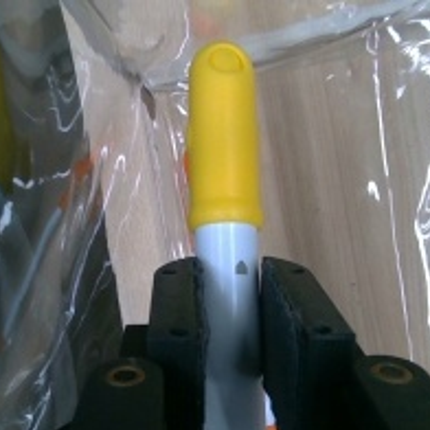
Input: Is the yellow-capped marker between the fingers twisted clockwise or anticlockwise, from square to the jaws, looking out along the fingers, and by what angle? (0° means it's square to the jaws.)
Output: anticlockwise by 2 degrees
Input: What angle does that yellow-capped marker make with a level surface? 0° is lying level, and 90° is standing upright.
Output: 14 degrees
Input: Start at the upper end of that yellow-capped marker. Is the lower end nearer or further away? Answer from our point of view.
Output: nearer
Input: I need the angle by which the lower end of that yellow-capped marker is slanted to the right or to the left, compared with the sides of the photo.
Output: right by 3 degrees
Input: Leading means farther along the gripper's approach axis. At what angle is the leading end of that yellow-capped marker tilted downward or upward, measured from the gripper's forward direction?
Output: up by 61 degrees
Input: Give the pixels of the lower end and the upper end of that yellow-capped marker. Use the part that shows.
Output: (229, 228) and (219, 42)
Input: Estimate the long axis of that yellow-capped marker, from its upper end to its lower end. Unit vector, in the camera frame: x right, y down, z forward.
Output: [0.05, 0.96, -0.29]
